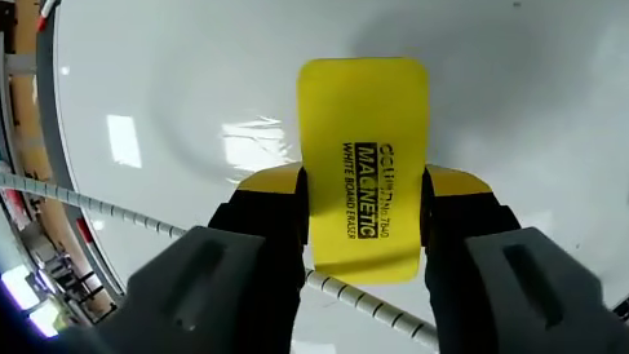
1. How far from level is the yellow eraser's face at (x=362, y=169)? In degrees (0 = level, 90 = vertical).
1 degree
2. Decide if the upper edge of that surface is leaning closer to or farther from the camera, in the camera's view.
closer
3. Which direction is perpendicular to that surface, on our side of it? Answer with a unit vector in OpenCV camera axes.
x=-0.19, y=0.38, z=-0.91
